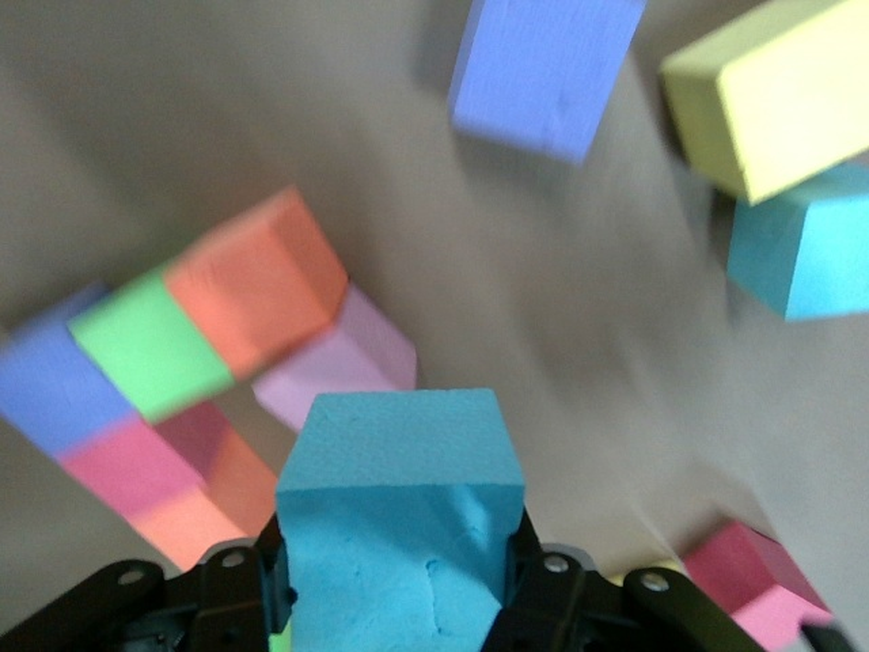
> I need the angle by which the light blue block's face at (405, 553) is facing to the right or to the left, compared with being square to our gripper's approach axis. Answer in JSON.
{"direction": "right", "degrees": 3}
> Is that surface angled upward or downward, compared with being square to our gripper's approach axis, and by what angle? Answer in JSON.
{"direction": "down", "degrees": 10}
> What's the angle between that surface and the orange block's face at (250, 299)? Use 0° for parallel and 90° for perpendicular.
14 deg
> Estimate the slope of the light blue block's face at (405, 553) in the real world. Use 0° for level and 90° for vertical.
14 deg
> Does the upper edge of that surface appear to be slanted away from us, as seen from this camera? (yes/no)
no
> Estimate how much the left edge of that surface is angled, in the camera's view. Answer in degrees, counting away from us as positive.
0
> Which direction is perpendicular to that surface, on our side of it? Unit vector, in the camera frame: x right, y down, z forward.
[0.04, 0.24, -0.97]
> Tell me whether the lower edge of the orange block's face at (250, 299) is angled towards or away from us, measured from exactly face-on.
away
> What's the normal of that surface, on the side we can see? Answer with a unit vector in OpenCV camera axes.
[0.01, 0.47, -0.88]
